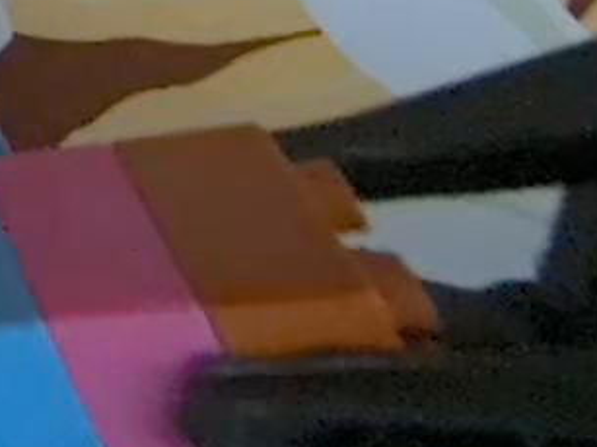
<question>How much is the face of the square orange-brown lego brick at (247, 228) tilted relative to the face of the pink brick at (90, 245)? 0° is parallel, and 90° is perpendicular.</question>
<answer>1°</answer>
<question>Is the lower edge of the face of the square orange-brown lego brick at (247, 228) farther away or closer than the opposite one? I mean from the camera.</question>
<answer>closer</answer>
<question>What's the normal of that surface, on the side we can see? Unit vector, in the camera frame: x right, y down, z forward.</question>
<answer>x=-0.14, y=-0.69, z=-0.71</answer>
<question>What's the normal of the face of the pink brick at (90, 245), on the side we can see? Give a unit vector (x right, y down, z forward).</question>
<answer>x=-0.16, y=-0.69, z=-0.71</answer>
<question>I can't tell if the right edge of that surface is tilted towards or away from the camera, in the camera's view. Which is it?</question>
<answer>towards</answer>
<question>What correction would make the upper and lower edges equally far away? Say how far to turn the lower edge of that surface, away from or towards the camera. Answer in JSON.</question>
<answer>{"turn": "away", "degrees": 43}</answer>
